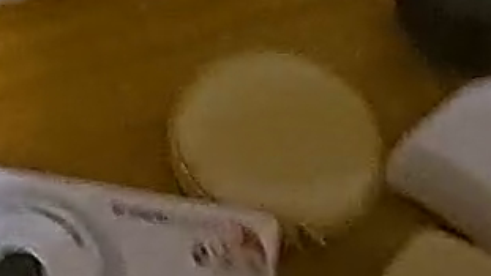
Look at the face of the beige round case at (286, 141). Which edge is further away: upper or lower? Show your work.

Normal (right, down, forward): [0.20, -0.54, -0.82]
Result: Upper

